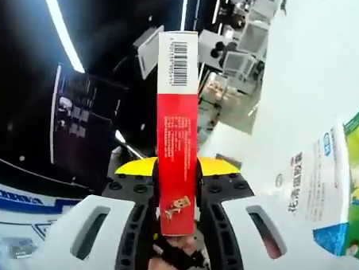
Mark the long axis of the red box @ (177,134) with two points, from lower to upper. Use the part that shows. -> (176,235) and (178,32)
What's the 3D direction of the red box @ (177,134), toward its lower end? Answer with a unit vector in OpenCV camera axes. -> [-0.01, 1.00, 0.08]
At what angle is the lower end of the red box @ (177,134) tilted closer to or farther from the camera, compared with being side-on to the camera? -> 7 deg farther.
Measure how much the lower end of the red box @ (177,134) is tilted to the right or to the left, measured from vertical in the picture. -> 1 deg left.
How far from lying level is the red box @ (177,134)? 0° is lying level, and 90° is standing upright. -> 25 deg.
